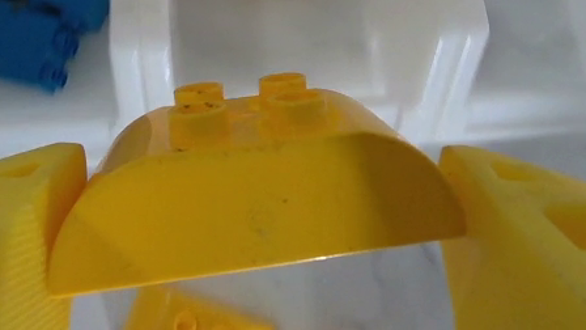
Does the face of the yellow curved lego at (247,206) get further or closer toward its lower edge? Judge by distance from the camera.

Further

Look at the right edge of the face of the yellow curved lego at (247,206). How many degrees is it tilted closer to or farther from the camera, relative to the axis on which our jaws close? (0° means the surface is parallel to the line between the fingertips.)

Farther by 8°

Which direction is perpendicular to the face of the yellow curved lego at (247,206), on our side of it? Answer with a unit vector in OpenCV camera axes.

[0.18, 0.23, -0.96]

